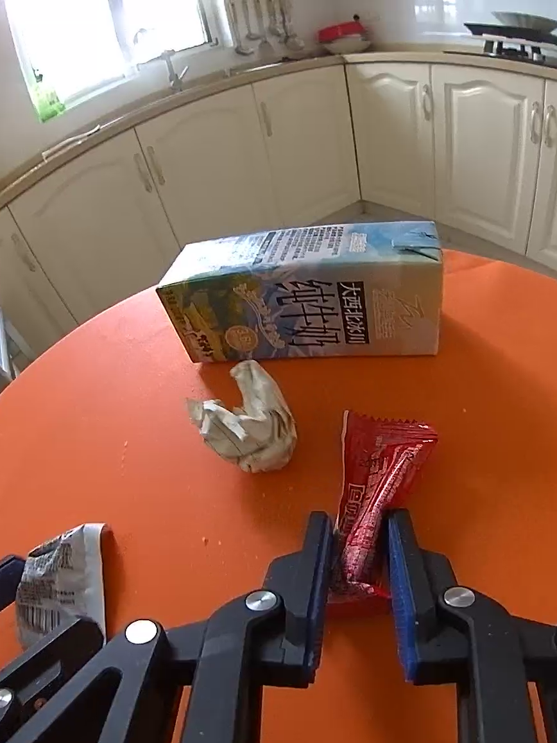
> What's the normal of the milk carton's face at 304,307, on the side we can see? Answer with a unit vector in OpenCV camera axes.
(-0.18, 0.72, -0.67)
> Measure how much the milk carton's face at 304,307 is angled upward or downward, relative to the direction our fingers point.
Down by 39°
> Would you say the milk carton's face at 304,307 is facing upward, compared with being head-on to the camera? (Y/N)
N
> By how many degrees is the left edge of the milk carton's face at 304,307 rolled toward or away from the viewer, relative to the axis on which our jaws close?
Away by 3°
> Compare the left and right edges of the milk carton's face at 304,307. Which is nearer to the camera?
Right
